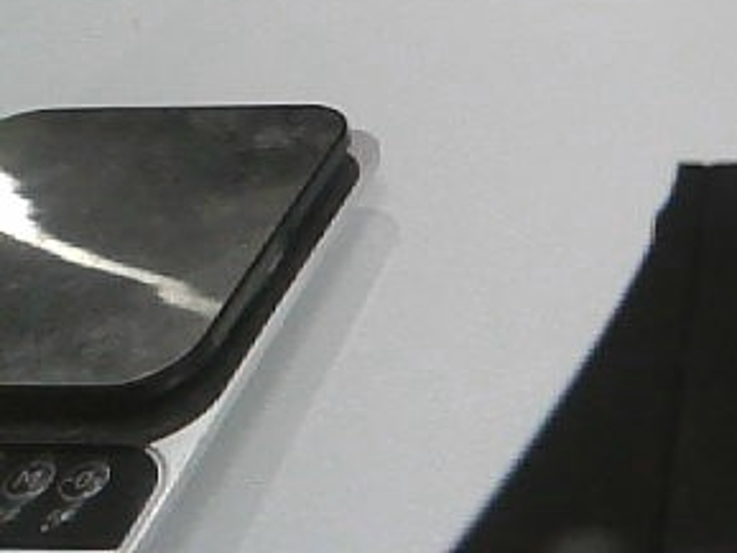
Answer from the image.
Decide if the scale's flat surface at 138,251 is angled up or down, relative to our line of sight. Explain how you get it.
Normal (right, down, forward): (-0.20, -0.79, -0.58)
Result: up
